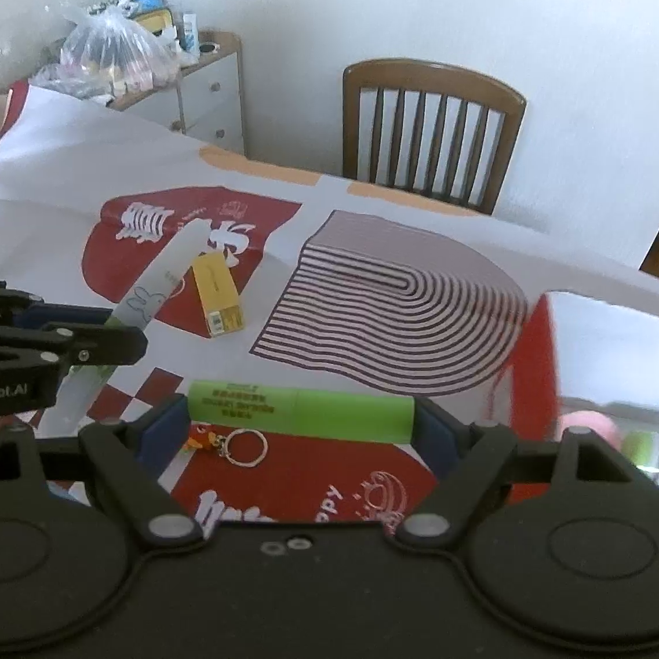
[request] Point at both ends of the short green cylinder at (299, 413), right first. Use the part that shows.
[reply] (412, 426) and (187, 395)
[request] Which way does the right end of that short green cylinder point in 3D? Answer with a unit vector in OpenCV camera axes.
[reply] x=0.99, y=0.11, z=-0.07
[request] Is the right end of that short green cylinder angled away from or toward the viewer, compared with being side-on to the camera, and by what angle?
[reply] toward by 7 deg
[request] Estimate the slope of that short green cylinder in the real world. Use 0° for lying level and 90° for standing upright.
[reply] 1 deg
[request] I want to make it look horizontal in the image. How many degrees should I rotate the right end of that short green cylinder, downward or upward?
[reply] turn it up by 8 deg
